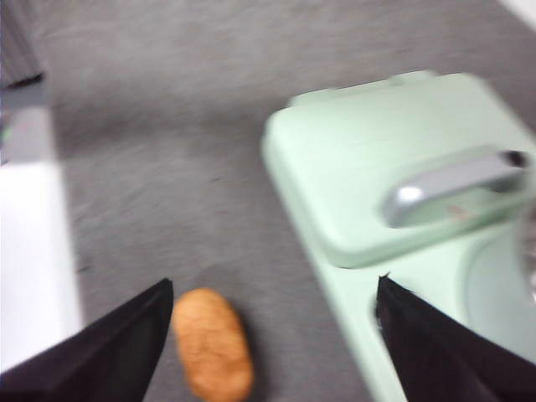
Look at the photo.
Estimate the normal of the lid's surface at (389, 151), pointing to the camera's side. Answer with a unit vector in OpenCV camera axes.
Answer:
[0.07, -0.53, -0.85]
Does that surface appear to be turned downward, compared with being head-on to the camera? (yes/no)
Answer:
no
